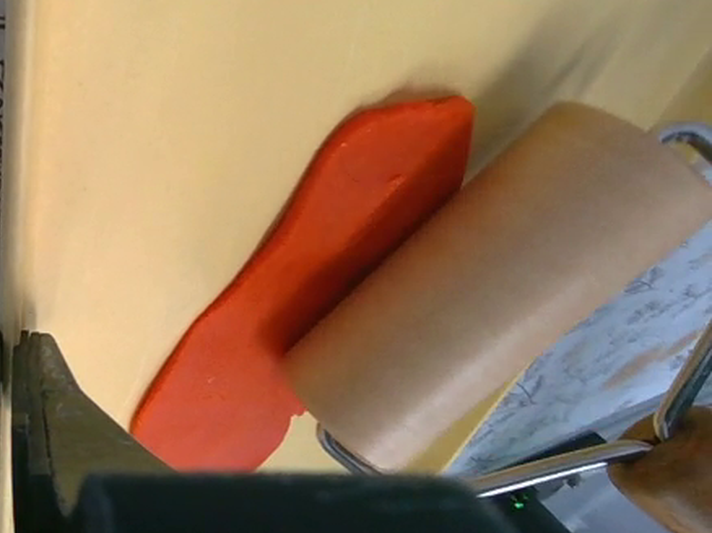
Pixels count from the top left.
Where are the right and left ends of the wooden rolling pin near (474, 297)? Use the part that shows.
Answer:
(654, 137) and (326, 428)
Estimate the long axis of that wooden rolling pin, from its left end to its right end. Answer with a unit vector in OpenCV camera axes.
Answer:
x=0.69, y=-0.73, z=-0.01
